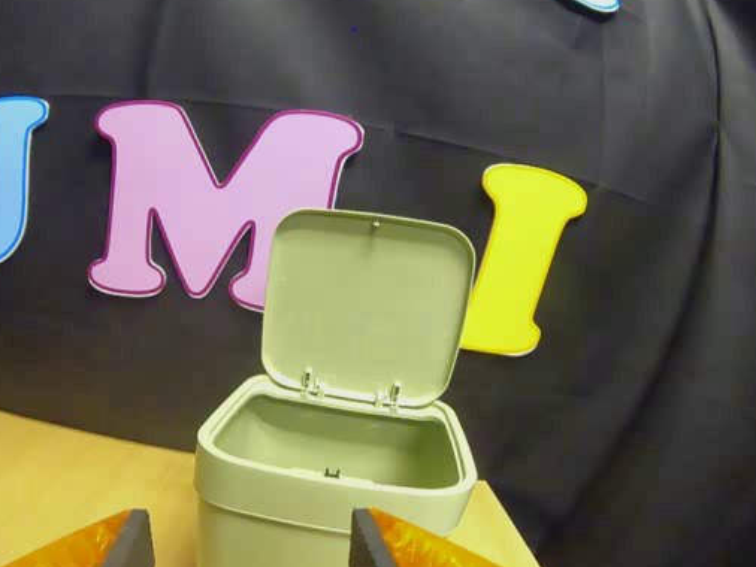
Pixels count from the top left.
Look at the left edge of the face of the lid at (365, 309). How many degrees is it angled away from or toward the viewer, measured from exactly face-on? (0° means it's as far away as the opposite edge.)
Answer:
5 degrees away
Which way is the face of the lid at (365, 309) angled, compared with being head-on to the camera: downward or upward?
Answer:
Down
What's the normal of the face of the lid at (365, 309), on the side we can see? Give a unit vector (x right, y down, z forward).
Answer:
(-0.05, 0.15, -0.99)
